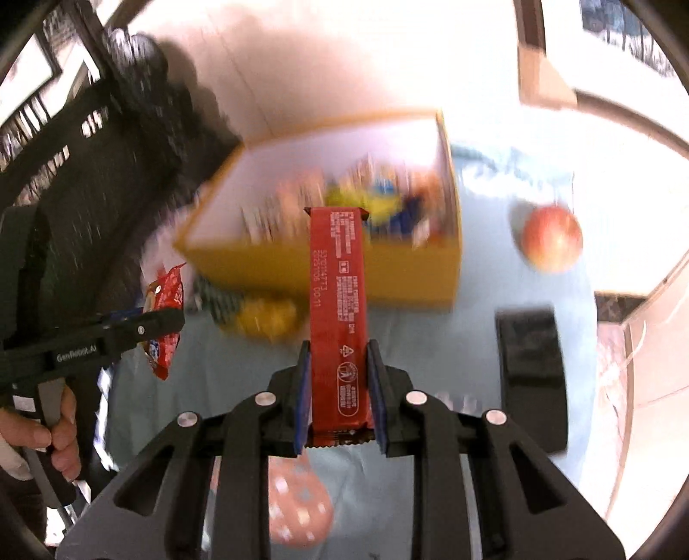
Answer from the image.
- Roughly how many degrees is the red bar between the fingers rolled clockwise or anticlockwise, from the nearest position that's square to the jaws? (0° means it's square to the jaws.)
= 2 degrees anticlockwise
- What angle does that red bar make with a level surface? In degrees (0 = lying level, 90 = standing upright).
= 19 degrees
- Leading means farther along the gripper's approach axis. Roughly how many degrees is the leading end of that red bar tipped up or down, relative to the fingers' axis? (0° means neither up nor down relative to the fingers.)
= 63 degrees up
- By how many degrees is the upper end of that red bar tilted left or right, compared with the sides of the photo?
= 2 degrees left
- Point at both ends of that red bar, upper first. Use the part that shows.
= (334, 206) and (341, 446)
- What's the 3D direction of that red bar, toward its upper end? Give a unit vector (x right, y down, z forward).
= x=-0.03, y=-0.98, z=0.22
